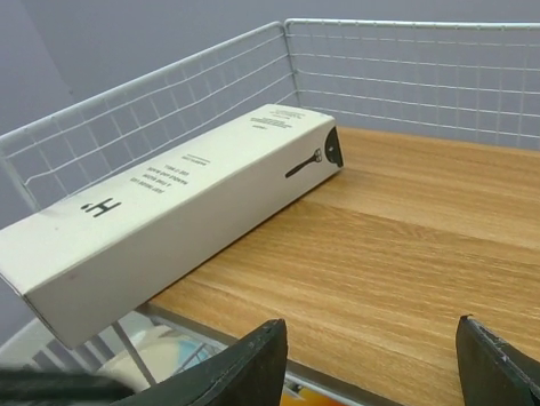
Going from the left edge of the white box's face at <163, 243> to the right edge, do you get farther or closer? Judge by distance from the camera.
Farther
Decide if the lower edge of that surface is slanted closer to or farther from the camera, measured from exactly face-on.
Farther from the camera
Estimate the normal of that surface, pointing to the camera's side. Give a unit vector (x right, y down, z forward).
x=0.65, y=0.27, z=-0.71
